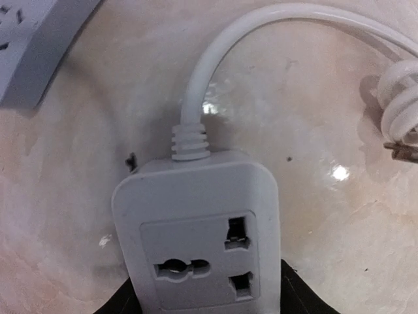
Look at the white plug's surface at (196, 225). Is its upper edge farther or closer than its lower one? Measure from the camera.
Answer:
closer
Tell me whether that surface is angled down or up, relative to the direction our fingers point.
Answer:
up
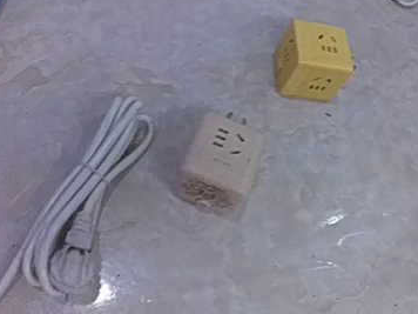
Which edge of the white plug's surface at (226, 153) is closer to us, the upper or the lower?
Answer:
the lower edge
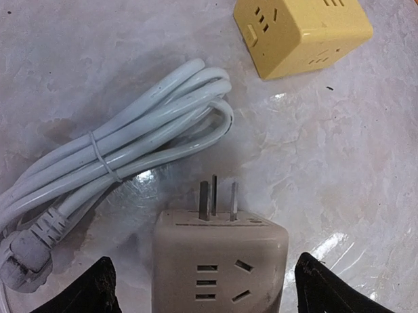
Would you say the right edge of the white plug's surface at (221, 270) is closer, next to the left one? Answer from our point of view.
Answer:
no
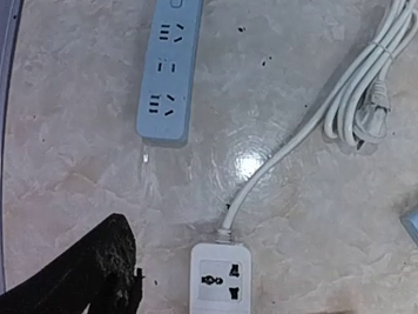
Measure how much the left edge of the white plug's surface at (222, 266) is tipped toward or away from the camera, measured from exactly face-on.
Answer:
away from the camera by 4 degrees
